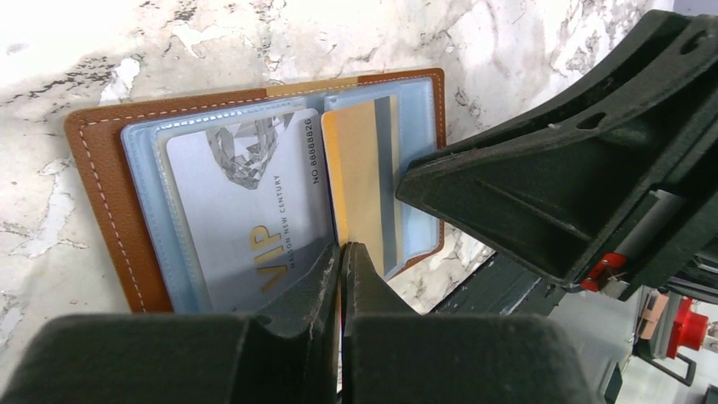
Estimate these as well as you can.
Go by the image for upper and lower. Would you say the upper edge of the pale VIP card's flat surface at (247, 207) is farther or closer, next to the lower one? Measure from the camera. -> Closer.
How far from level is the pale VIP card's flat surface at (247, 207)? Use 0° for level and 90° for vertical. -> 2°.
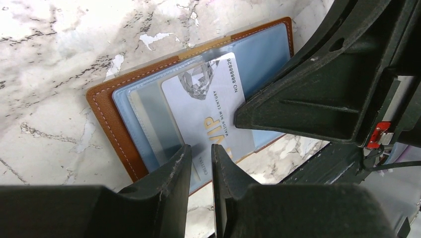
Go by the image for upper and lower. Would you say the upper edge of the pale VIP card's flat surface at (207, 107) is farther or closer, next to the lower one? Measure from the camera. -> Closer.
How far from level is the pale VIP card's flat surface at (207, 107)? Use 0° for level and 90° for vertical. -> 0°.
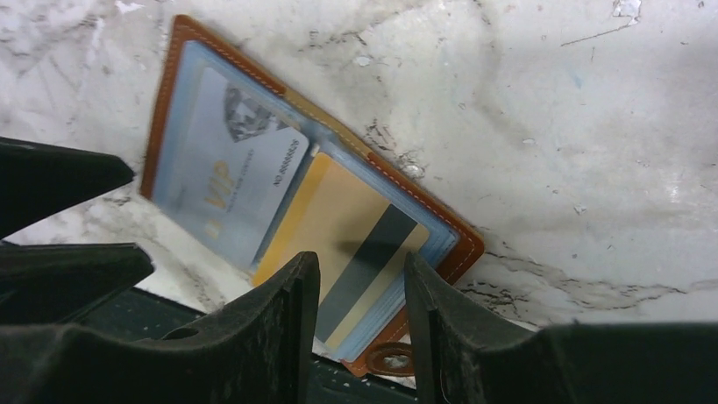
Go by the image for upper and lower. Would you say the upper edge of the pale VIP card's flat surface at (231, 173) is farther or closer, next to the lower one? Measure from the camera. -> Closer.
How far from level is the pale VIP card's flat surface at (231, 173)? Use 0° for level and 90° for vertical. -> 2°.
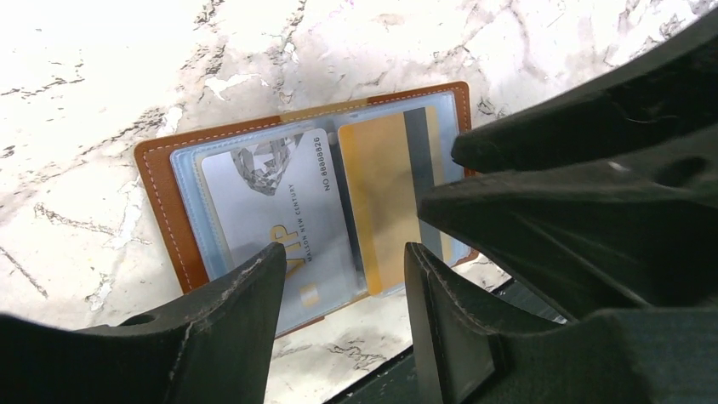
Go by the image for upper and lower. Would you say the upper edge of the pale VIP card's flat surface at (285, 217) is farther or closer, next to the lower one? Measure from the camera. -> Closer.
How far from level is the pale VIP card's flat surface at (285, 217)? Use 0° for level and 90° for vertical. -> 2°.
